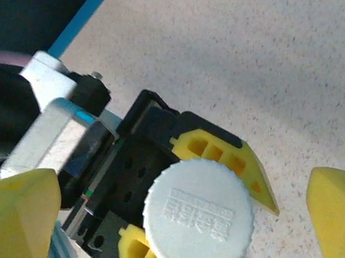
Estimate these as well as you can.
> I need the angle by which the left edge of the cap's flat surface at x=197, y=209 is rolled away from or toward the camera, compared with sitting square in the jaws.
2 degrees away.
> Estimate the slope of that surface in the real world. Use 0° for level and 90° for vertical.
28 degrees.
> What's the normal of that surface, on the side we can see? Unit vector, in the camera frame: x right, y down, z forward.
(-0.07, -0.24, -0.97)
